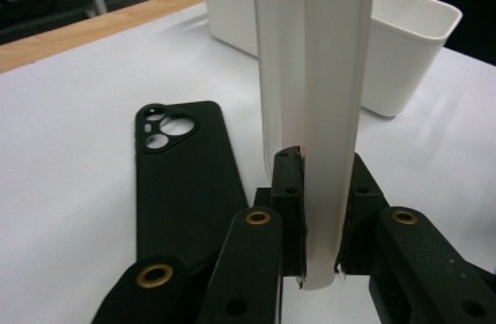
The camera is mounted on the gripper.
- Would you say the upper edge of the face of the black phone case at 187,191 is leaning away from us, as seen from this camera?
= yes
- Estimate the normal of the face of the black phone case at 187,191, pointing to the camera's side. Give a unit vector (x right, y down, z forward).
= x=0.03, y=-0.65, z=-0.76
